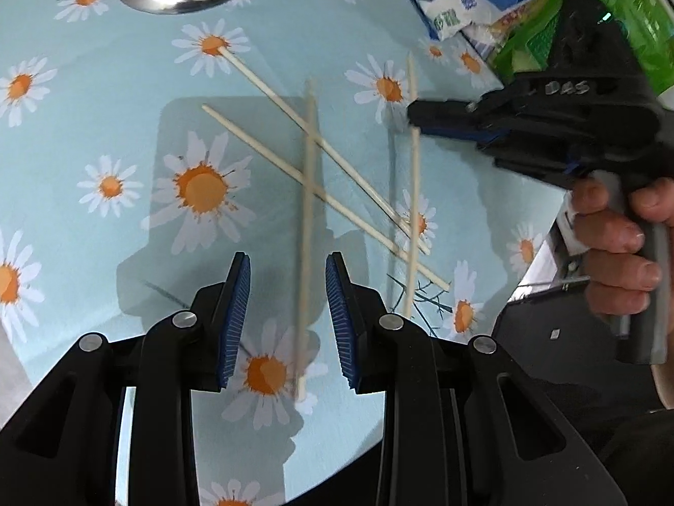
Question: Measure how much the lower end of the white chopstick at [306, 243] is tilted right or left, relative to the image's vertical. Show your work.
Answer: Ends: lower [297, 401]; upper [312, 82]
Result: 3° left

